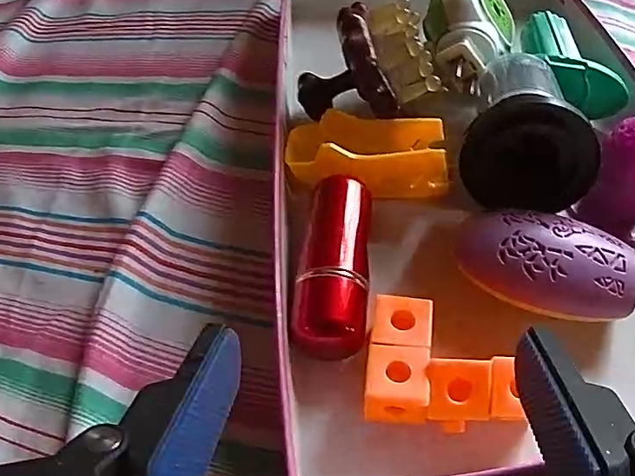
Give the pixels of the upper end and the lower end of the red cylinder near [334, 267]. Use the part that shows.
[343, 174] and [326, 359]
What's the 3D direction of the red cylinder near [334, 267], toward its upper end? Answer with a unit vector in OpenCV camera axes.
x=0.10, y=-0.81, z=0.58
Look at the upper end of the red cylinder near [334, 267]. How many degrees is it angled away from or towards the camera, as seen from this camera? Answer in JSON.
{"direction": "away", "degrees": 34}
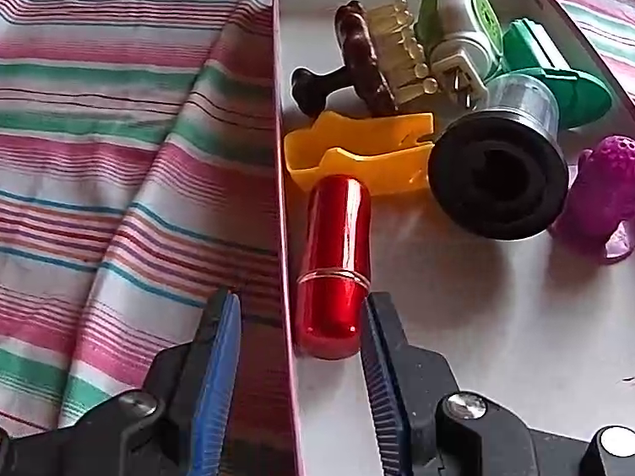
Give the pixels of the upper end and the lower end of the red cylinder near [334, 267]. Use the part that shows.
[347, 175] and [319, 358]
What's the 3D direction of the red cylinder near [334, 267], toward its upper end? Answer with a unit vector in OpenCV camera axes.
x=0.14, y=-0.81, z=0.57
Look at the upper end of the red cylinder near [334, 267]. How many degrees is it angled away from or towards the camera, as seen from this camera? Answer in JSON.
{"direction": "away", "degrees": 33}
